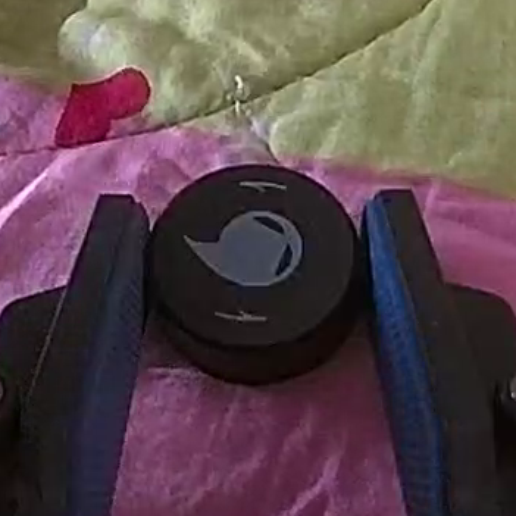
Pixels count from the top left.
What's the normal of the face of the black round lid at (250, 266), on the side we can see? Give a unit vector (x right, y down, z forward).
[-0.09, -0.40, -0.91]
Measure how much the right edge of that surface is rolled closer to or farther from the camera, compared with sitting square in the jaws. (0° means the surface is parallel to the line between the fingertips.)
Closer to the camera by 5 deg.
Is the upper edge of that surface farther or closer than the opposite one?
Farther.
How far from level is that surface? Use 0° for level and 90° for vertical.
5 deg.
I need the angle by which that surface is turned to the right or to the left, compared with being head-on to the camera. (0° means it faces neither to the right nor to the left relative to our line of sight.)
To the left by 6 deg.
